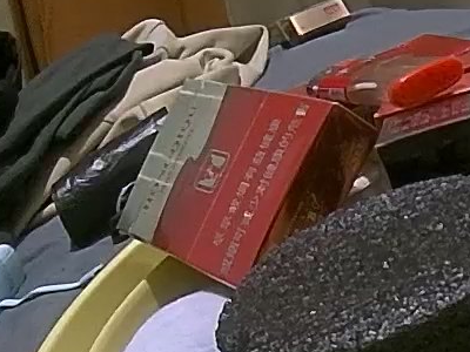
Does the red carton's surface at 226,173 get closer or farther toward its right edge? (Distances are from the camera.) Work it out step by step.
Normal (right, down, forward): x=-0.73, y=-0.36, z=-0.58
Result: closer

